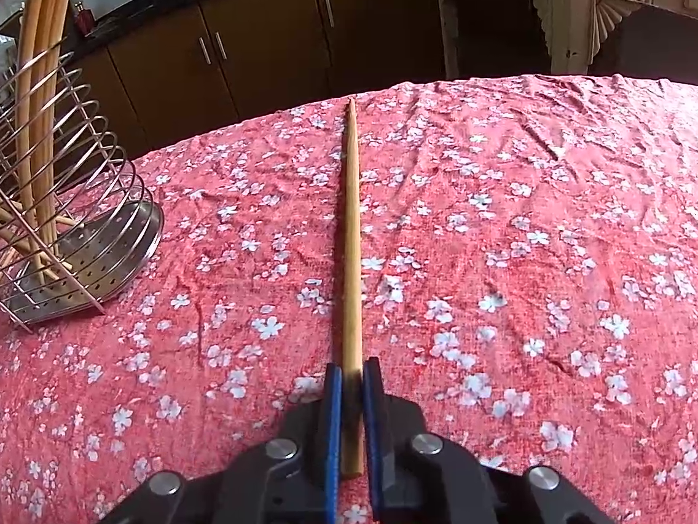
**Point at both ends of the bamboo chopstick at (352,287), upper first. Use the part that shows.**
(350,98) and (353,477)

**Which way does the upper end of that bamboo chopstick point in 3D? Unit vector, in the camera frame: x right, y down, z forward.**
[0.00, -0.72, 0.69]

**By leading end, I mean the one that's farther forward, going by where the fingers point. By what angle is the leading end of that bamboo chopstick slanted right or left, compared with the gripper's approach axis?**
0 degrees

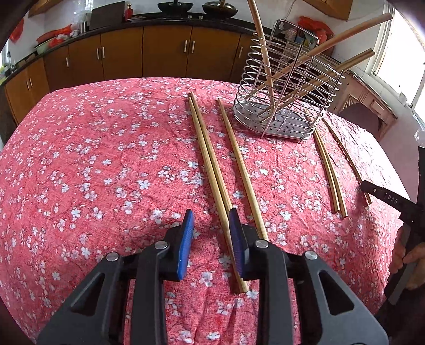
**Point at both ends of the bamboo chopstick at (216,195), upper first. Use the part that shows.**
(190,96) and (242,292)

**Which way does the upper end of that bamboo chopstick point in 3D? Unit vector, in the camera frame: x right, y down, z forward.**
[-0.22, -0.81, 0.55]

